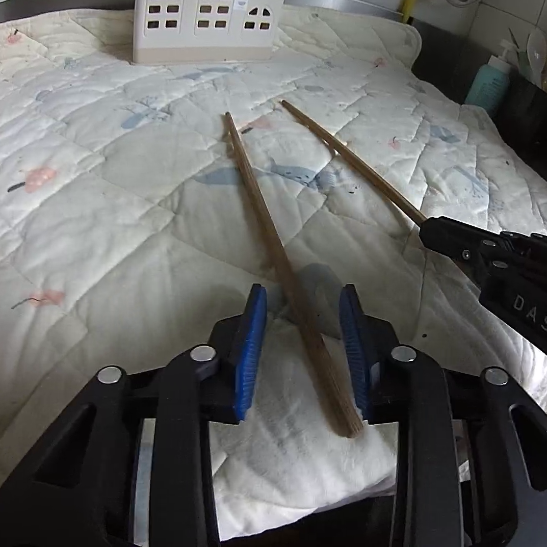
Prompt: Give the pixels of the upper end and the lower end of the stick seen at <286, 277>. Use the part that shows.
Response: <226, 112> and <354, 436>

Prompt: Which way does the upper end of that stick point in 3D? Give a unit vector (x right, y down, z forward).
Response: x=-0.29, y=-0.81, z=0.52

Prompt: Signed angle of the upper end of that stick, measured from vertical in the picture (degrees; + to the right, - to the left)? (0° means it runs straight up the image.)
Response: -22

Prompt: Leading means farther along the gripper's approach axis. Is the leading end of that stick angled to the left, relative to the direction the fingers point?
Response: yes

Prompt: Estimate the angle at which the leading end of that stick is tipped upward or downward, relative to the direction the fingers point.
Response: upward by 32°

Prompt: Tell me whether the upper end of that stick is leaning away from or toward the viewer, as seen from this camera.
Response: away from the viewer

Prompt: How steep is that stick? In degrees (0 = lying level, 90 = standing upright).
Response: 0°

